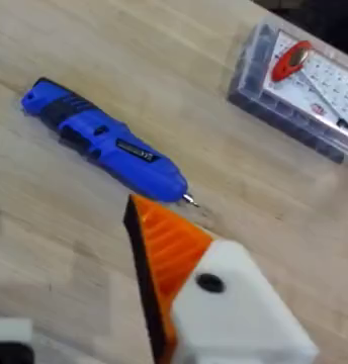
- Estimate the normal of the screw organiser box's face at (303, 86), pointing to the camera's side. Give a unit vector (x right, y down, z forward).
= [0.50, -0.20, -0.84]
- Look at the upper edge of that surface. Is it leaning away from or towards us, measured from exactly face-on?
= Away from us.
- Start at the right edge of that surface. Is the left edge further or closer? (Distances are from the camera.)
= Closer.
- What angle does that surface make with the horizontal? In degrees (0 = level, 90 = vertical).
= 3°.
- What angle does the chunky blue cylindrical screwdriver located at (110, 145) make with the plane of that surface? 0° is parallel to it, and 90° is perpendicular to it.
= 1°.
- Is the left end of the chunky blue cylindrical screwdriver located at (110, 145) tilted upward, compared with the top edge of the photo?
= Yep.
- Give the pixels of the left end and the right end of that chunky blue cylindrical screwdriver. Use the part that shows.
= (30, 87) and (194, 207)
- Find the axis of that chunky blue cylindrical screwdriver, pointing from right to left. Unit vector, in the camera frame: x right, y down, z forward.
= [-0.75, -0.59, -0.29]
